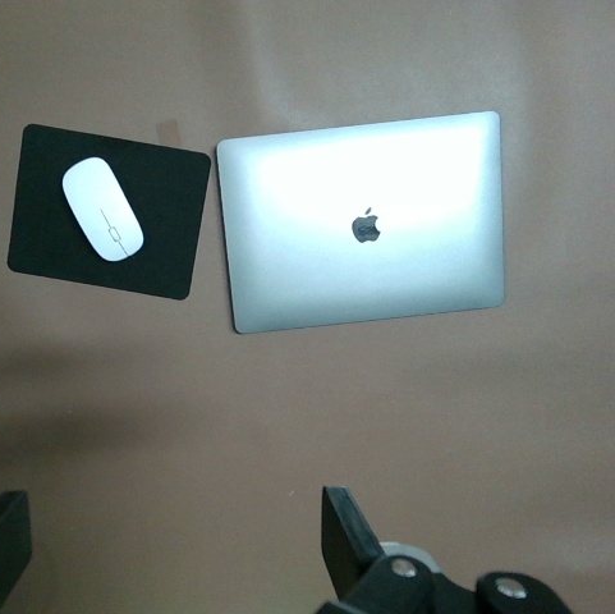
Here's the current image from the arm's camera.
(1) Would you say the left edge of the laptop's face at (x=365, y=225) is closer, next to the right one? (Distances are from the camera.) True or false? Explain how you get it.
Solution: Normal (right, down, forward): (0.19, 0.14, -0.97)
Result: true
